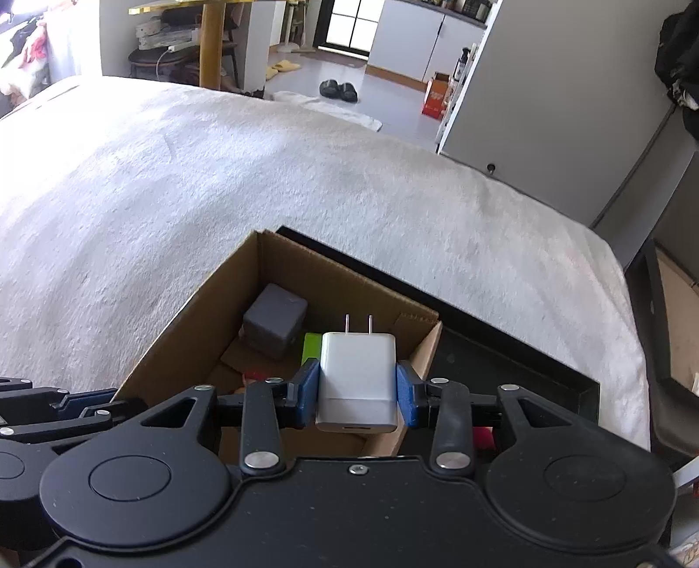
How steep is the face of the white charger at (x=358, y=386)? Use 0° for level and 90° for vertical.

14°

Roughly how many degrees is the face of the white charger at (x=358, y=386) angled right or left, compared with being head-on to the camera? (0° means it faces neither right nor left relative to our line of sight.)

0°

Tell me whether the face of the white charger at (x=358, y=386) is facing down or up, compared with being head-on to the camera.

Up

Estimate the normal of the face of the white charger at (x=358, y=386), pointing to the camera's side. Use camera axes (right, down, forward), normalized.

(-0.03, -0.59, -0.81)

